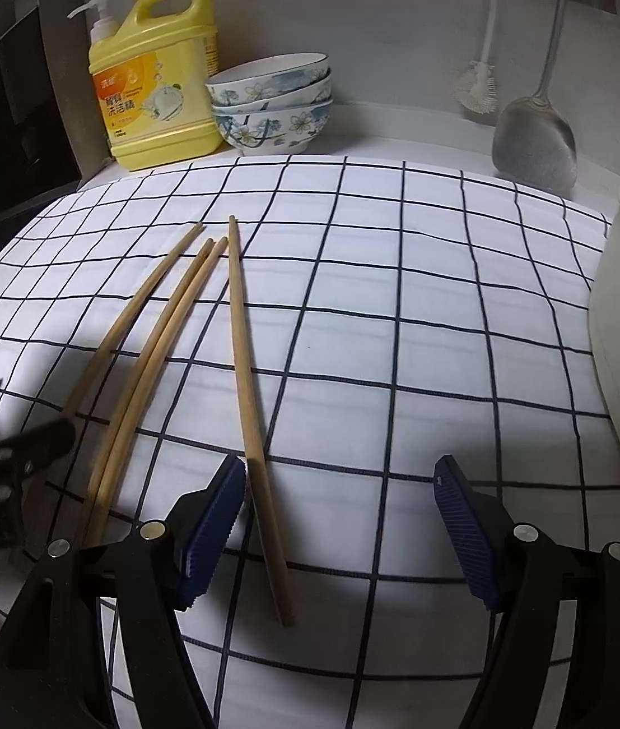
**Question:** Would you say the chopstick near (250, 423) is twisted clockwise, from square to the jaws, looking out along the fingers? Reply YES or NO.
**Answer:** NO

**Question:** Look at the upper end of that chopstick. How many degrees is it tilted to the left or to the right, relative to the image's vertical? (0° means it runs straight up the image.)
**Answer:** 8° to the left

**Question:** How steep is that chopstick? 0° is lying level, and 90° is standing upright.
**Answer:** 0°

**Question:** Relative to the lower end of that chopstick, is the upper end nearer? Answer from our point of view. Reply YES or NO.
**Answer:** NO

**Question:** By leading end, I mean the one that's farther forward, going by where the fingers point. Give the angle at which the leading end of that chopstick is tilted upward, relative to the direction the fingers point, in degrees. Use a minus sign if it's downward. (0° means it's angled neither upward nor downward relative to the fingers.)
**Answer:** 44

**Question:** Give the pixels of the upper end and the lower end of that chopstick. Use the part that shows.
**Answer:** (233, 216) and (291, 625)

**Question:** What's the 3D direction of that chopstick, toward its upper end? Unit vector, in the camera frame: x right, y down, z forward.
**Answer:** [-0.20, -0.81, 0.56]

